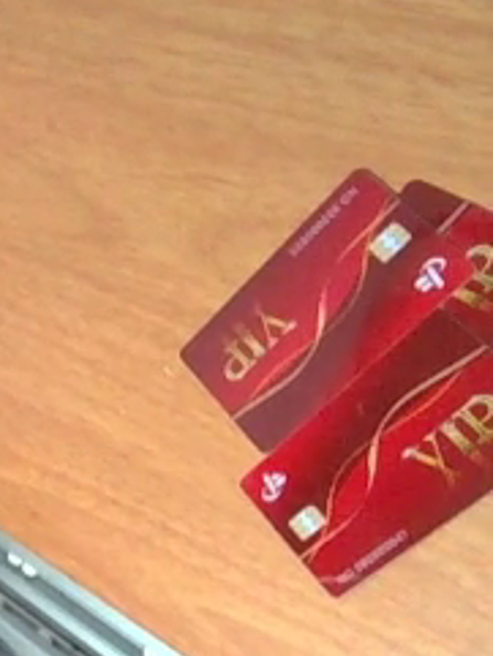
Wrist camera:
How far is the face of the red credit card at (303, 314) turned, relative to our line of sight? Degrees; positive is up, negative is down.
7
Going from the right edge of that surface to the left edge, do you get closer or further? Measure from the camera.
further
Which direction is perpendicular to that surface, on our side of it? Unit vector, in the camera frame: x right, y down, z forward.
x=-0.53, y=-0.10, z=-0.84
